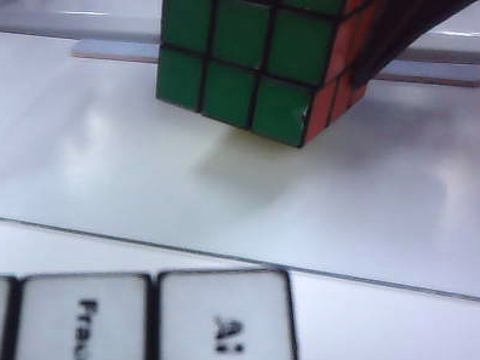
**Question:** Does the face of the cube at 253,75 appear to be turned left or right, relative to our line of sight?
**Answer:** Left.

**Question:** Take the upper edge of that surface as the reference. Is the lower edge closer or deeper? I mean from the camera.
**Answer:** Deeper.

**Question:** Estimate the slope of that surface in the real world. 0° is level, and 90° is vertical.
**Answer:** 71°.

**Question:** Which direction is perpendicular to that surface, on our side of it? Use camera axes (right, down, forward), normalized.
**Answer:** (-0.35, 0.46, -0.82)

